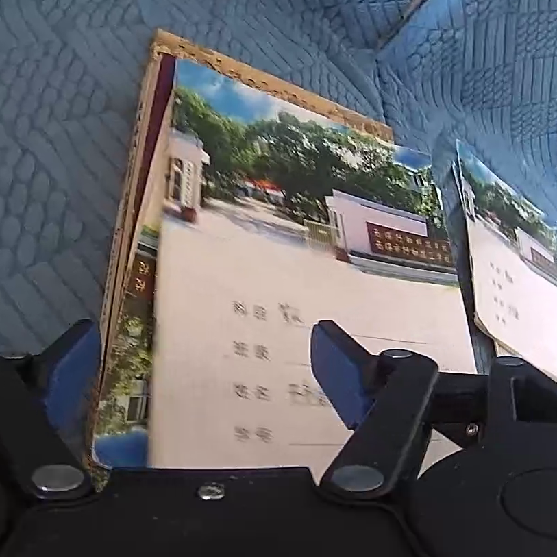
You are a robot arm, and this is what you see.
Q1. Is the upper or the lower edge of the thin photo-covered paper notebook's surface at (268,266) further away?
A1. the upper edge

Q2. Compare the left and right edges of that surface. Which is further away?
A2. the right edge

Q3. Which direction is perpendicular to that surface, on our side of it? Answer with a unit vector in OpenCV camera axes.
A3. (0.54, -0.37, -0.76)

